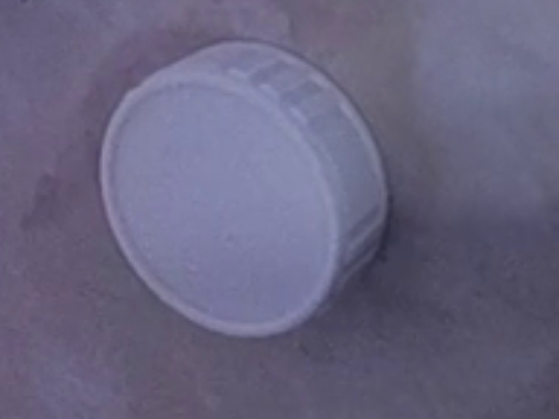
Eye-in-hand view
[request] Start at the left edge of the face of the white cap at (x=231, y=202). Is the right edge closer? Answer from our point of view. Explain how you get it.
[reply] Normal (right, down, forward): (-0.43, 0.33, -0.84)
Result: Yes.
